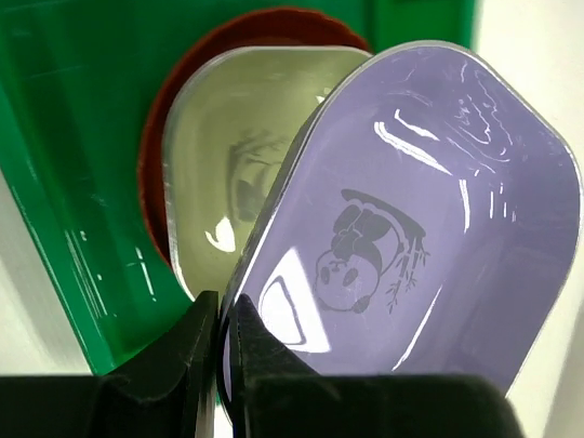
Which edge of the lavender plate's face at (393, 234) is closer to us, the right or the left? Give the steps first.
Normal (right, down, forward): (0.36, 0.18, -0.92)
Result: left

